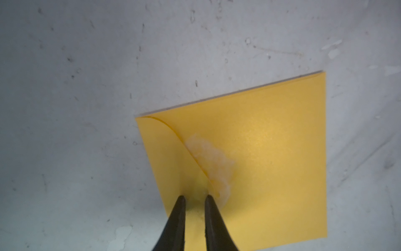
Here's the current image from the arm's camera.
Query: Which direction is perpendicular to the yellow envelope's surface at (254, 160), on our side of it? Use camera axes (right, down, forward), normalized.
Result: (0.02, 0.24, -0.97)
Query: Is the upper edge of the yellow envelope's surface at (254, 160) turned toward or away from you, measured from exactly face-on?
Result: Toward.
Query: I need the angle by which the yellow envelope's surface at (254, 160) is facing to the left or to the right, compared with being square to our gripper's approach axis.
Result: 0 degrees.
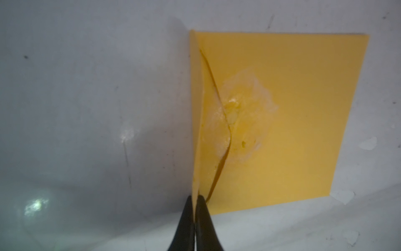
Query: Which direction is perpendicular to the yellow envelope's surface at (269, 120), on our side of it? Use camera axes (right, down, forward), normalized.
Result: (0.19, 0.29, -0.94)
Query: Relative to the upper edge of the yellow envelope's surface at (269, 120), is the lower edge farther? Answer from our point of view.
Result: Yes.
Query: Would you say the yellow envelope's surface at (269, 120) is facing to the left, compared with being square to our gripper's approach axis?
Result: No.
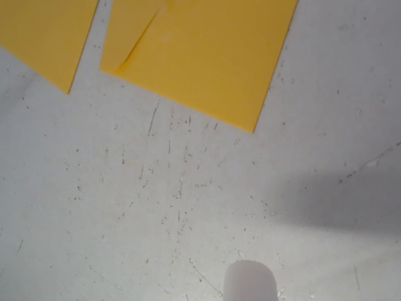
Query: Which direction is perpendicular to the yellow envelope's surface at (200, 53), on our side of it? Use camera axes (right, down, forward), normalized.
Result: (-0.41, -0.08, -0.91)
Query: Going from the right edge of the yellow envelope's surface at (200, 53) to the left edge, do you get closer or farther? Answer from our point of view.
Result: Farther.
